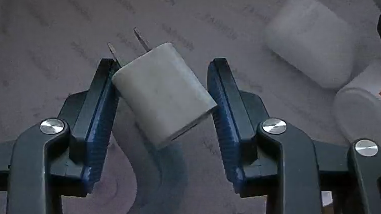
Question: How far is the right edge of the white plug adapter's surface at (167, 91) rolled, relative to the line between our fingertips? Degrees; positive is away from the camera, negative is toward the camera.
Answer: -1

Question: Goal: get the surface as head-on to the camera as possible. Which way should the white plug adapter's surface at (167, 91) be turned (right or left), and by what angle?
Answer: 0°

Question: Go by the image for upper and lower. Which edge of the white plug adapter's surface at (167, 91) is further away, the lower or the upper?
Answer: Upper

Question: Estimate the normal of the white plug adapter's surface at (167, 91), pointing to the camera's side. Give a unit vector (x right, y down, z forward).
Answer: x=0.07, y=-0.24, z=-0.97

